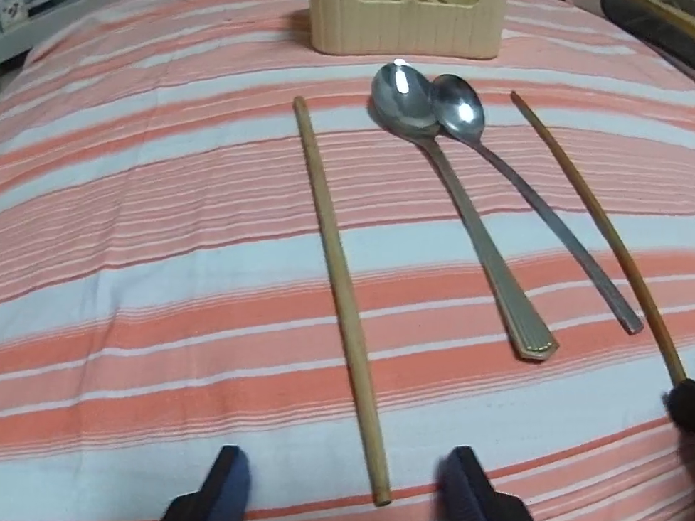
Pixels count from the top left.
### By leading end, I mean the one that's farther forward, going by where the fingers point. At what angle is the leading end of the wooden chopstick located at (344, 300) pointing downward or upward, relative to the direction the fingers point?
41 deg up

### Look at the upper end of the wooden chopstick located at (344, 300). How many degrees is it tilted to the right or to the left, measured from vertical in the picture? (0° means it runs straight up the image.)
12 deg left

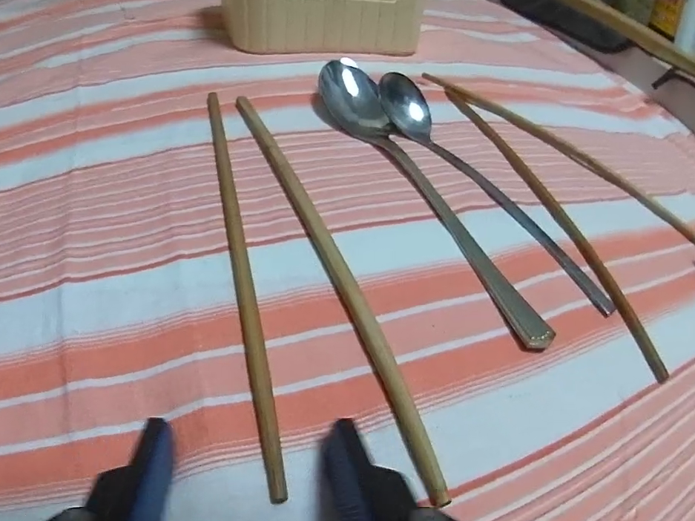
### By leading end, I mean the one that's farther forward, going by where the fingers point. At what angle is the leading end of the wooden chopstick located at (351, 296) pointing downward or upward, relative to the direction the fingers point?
36 deg up

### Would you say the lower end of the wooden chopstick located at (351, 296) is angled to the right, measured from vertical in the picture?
Yep

